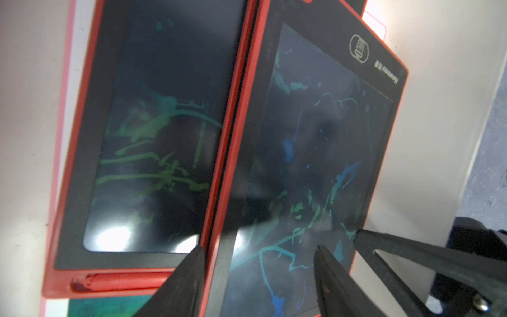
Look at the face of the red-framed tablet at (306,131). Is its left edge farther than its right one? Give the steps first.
Normal (right, down, forward): (0.41, 0.24, -0.88)
Result: no

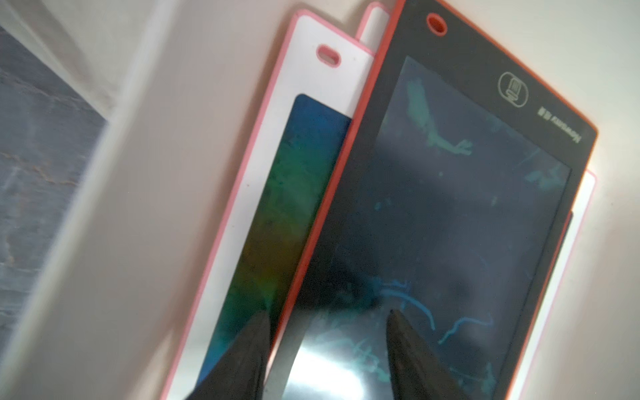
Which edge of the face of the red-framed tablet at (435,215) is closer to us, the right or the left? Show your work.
Normal (right, down, forward): (0.21, 0.08, -0.97)
Result: left

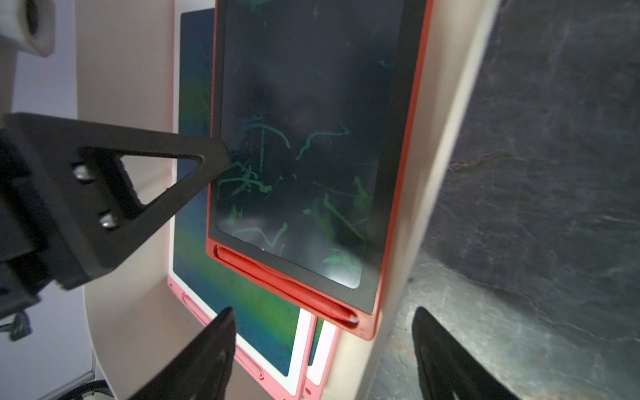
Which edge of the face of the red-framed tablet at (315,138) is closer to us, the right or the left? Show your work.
Normal (right, down, forward): (-0.51, 0.09, -0.86)
Result: right

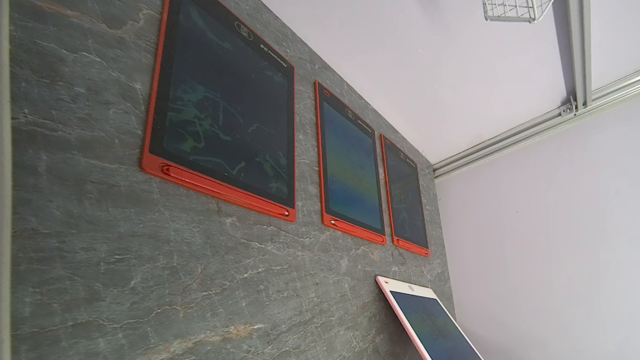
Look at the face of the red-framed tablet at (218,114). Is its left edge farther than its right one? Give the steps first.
Normal (right, down, forward): (0.68, -0.37, -0.63)
Result: no

